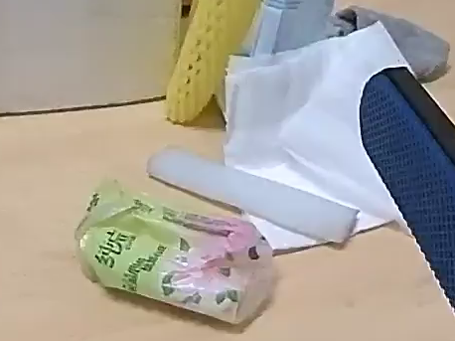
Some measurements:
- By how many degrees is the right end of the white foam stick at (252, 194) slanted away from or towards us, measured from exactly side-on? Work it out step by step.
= Ends: right (355, 228); left (151, 156)
Axis, left to right (right, down, forward): [0.89, 0.35, -0.28]
Result: 14° towards
